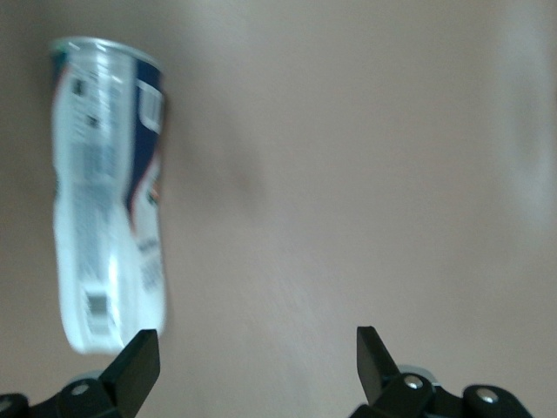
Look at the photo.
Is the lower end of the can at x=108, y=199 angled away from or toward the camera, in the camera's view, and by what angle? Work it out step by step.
Ends: lower x=112, y=352; upper x=105, y=40
Axis, upper to lower (right, down, forward): [-0.02, 1.00, 0.08]
Result: away from the camera by 3°
